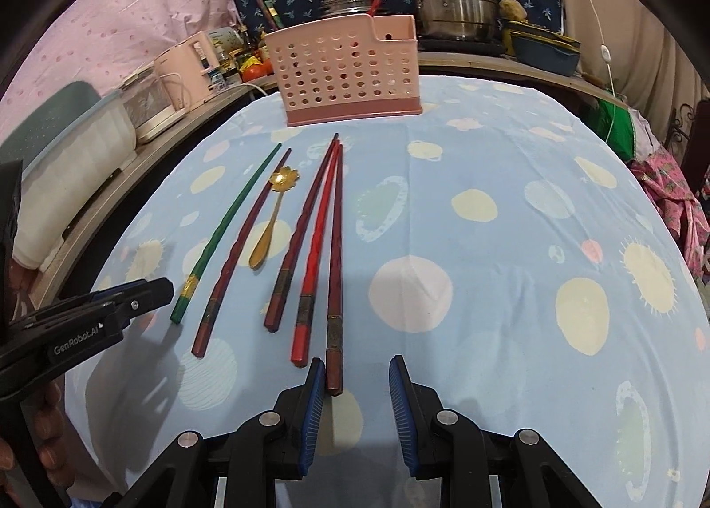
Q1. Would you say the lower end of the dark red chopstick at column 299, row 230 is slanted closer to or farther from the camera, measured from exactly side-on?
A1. closer

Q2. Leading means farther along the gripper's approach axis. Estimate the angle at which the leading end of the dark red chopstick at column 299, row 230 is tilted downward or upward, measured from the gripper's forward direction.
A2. 43 deg up

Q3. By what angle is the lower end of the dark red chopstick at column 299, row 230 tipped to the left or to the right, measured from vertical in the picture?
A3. 19 deg left

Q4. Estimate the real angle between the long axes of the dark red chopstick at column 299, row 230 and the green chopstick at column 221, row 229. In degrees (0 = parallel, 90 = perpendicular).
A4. 3 deg

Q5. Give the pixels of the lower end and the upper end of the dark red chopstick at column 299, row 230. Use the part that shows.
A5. column 269, row 331 and column 337, row 133

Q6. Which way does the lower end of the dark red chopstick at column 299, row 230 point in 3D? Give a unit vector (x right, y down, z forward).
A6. x=-0.10, y=0.75, z=-0.66

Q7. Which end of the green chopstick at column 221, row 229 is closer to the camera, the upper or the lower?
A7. lower

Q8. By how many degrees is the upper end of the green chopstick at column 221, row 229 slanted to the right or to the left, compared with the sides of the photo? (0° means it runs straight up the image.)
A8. 31 deg right

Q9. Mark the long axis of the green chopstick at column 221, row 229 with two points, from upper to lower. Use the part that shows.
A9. column 280, row 143 and column 173, row 323

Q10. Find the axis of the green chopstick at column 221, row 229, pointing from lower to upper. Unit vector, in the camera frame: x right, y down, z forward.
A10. x=0.16, y=-0.75, z=0.64

